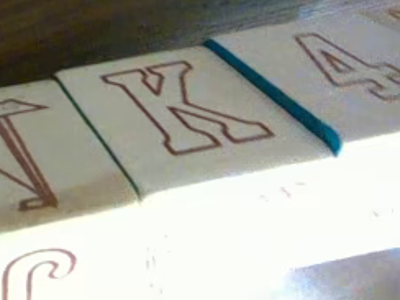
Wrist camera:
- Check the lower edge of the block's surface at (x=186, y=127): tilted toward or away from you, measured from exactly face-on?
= toward me
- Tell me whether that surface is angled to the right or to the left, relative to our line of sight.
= to the right
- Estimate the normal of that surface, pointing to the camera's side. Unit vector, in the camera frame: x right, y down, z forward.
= (0.25, -0.70, -0.67)
